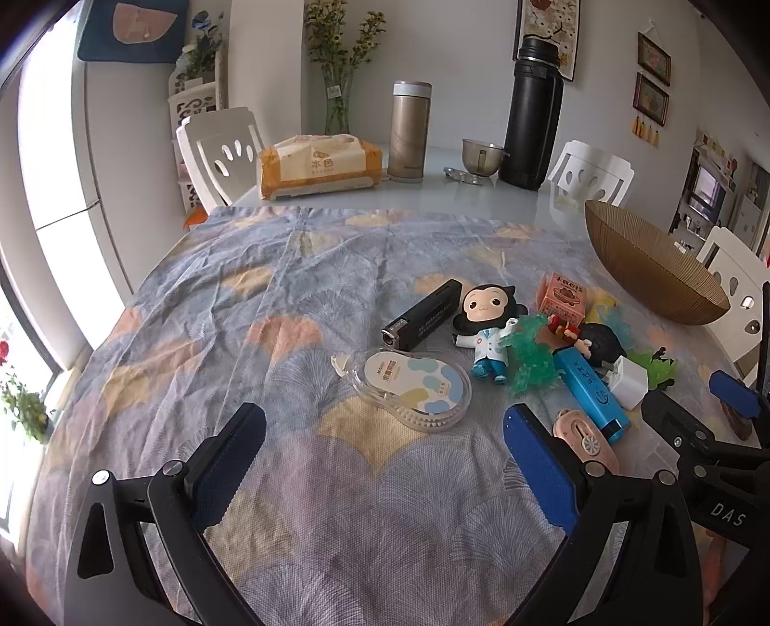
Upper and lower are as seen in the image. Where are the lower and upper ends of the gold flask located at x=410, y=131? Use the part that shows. x=407, y=182 and x=412, y=80
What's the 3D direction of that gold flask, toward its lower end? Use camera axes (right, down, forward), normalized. x=-0.03, y=0.77, z=0.63
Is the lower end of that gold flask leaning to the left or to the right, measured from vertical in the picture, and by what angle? left by 3 deg
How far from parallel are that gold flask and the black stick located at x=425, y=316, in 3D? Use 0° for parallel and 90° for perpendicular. 89 deg
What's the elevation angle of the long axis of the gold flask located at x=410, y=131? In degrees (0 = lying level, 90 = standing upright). 87 deg
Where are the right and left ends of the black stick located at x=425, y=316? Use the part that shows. x=462, y=284 and x=388, y=348
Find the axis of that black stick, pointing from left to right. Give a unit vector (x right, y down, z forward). x=0.65, y=-0.48, z=0.59
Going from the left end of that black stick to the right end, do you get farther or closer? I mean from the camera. farther
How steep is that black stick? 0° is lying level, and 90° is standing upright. 2 deg
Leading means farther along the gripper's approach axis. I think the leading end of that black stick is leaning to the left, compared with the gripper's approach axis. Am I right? nope
